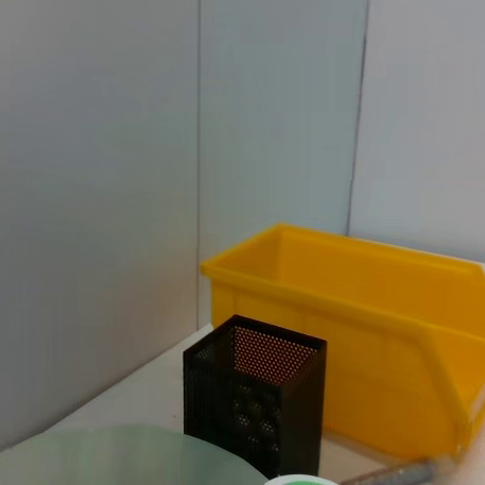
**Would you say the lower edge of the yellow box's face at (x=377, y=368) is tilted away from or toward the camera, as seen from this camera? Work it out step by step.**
Normal (right, down, forward): [-0.54, 0.37, -0.76]
Result: Away from the camera.

